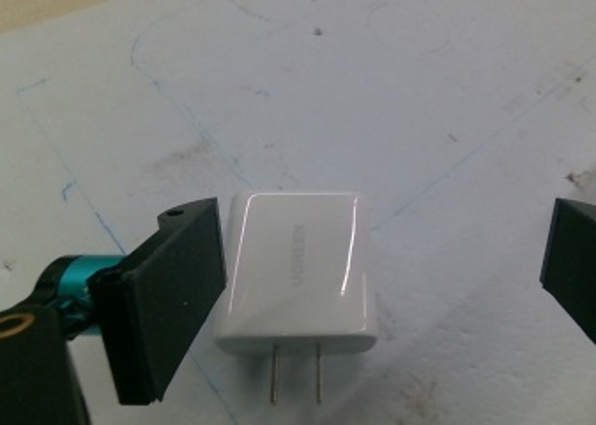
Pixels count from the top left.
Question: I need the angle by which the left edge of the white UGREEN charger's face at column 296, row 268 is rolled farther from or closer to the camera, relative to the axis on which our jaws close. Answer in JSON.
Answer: {"direction": "closer", "degrees": 3}

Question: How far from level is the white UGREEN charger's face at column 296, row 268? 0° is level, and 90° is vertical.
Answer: 2°

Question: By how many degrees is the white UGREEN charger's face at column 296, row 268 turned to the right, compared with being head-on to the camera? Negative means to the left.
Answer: -4

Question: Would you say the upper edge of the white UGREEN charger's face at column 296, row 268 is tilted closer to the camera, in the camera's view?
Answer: nope

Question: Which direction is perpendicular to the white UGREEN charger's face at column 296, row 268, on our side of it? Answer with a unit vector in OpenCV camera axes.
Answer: x=-0.05, y=-0.56, z=-0.83

